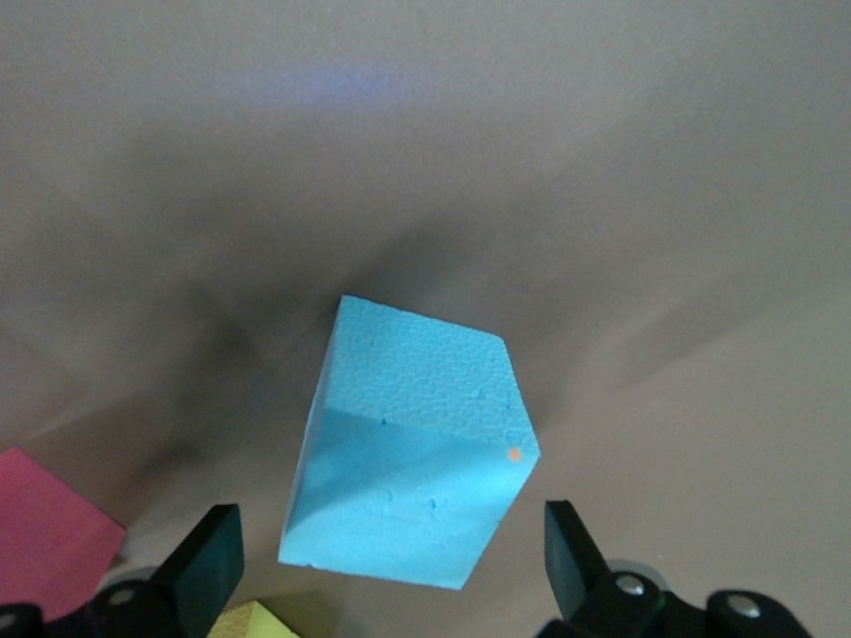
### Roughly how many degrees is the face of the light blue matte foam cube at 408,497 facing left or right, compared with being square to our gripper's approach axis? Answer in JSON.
{"direction": "right", "degrees": 2}

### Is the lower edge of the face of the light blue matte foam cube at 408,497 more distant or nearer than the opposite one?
more distant

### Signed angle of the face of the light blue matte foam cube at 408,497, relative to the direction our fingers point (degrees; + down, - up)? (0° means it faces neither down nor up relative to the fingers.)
22

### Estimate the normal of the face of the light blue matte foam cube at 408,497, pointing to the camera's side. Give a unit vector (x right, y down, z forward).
(0.05, 0.48, -0.88)

